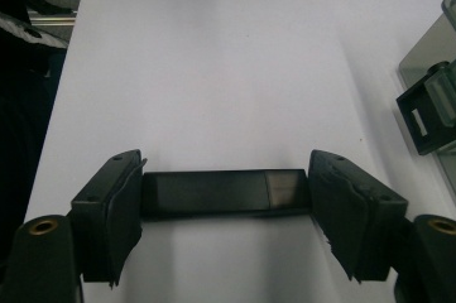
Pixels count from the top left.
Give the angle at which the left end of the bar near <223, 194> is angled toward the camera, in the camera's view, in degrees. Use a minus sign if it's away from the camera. 7
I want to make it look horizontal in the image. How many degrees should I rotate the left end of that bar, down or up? turn it up by 1°
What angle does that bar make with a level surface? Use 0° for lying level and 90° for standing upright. 2°
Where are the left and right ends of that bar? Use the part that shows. <140, 195> and <308, 192>
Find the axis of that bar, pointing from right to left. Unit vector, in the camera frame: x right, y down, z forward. (-0.99, 0.01, -0.13)
